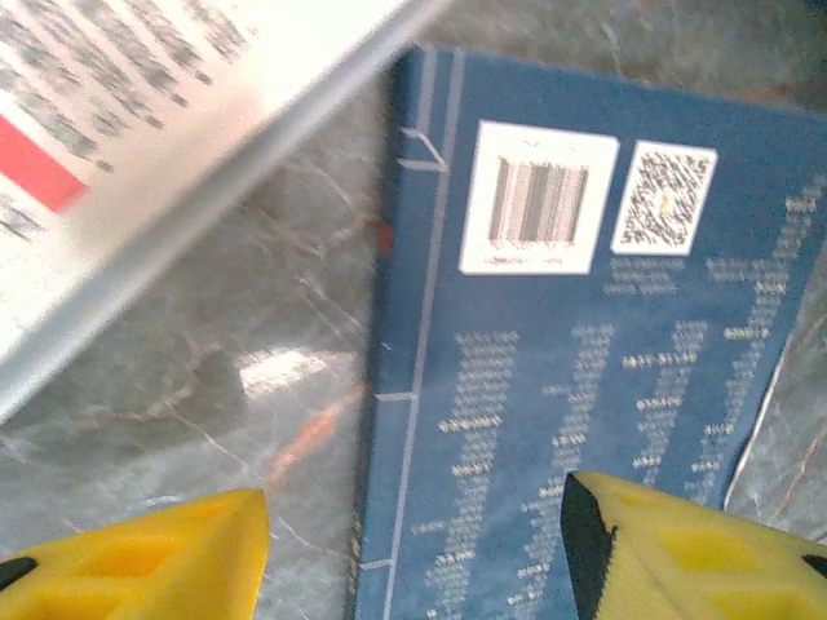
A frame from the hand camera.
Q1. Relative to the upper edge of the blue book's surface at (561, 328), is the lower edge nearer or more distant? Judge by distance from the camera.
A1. More distant

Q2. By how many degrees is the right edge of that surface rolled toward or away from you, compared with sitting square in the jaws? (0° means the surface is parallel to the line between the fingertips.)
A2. 21° away from me

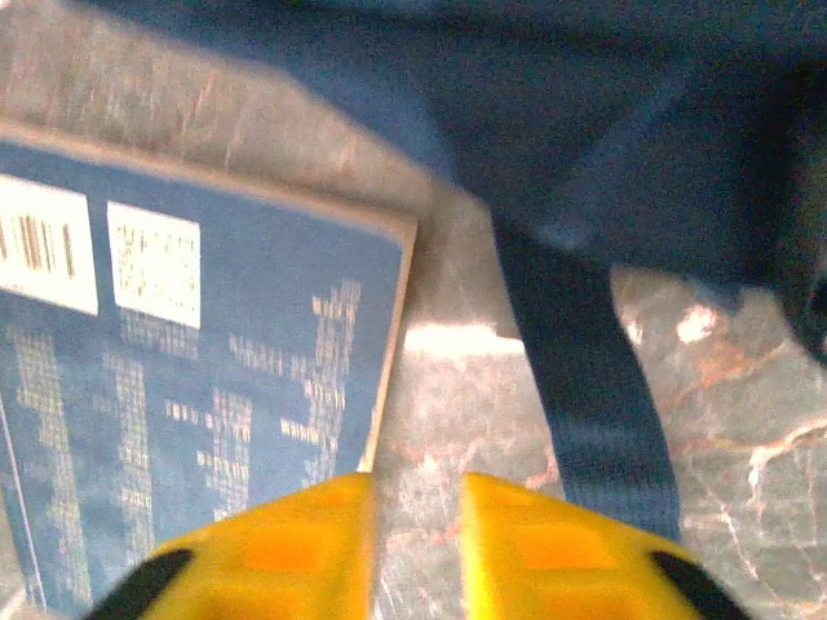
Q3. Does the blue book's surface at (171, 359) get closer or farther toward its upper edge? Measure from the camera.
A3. Closer

